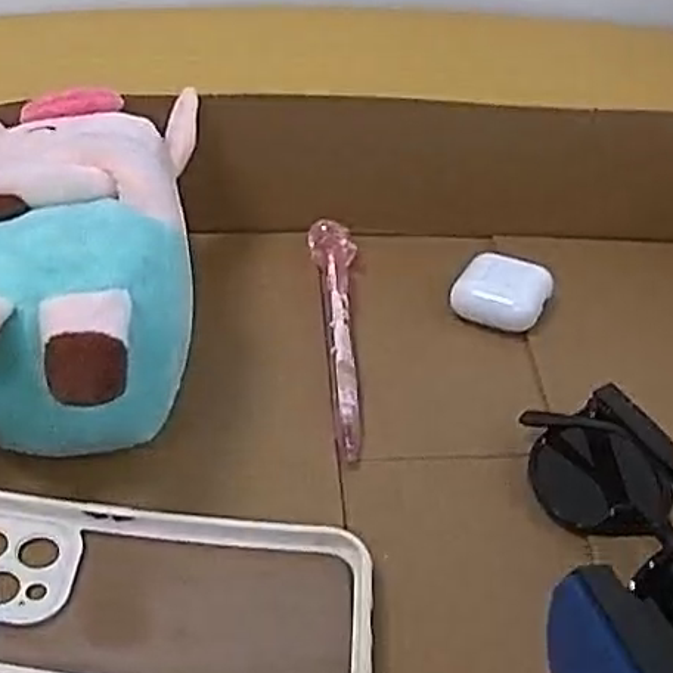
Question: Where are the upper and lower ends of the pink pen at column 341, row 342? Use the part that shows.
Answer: column 330, row 219 and column 351, row 465

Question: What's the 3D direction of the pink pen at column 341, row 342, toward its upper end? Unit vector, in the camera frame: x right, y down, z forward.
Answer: x=-0.05, y=-0.65, z=0.76

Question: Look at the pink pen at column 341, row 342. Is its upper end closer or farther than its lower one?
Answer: Farther

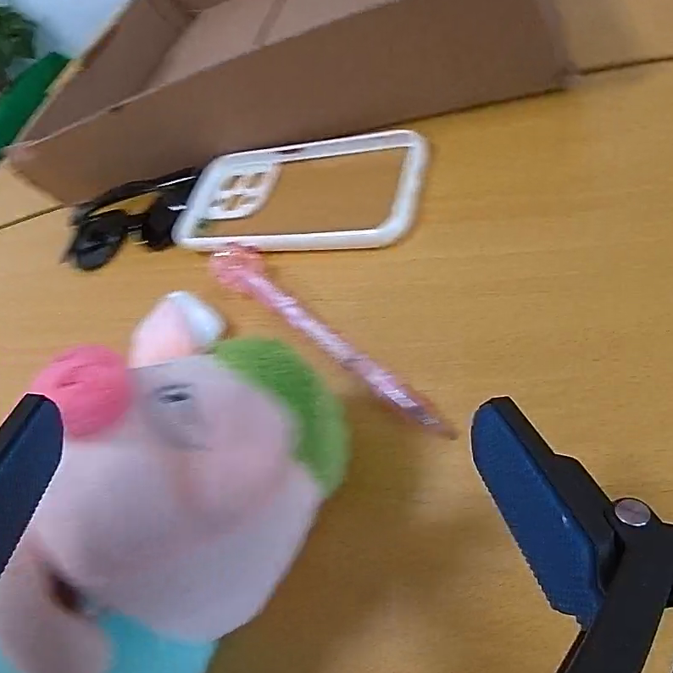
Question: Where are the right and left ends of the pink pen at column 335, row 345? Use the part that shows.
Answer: column 454, row 438 and column 216, row 250

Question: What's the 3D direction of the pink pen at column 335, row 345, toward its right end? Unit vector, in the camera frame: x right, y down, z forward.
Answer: x=0.64, y=0.50, z=-0.58

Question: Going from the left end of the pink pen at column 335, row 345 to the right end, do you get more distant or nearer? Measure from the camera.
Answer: Nearer

